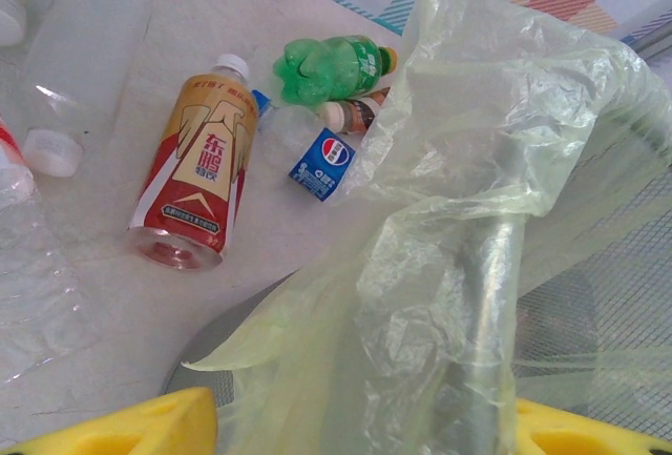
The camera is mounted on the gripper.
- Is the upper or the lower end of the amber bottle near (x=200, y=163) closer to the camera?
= Lower.
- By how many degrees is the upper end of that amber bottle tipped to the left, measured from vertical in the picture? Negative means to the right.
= -17
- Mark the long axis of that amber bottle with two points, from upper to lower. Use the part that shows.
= (x=232, y=54) and (x=169, y=266)
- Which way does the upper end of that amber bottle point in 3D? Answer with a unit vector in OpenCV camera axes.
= x=0.10, y=-0.88, z=0.47
